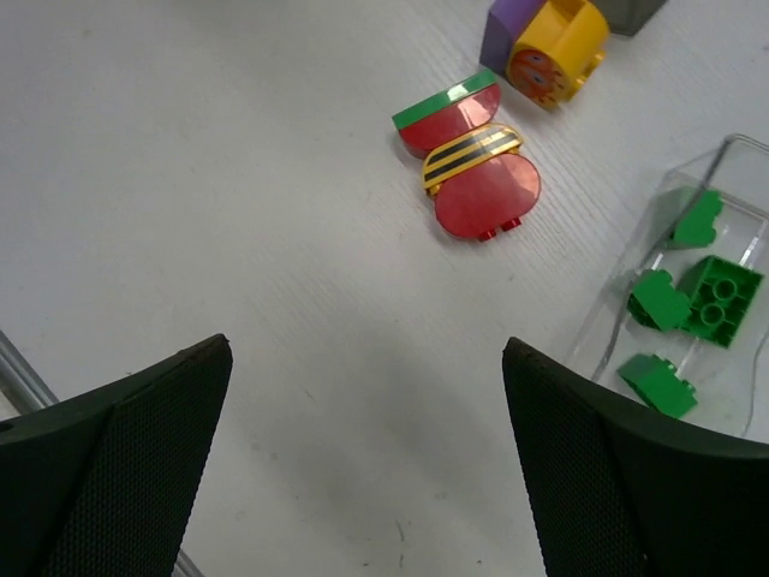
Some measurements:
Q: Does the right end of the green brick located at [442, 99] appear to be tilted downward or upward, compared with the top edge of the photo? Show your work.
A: Ends: right [493, 74]; left [394, 123]
Result: Up.
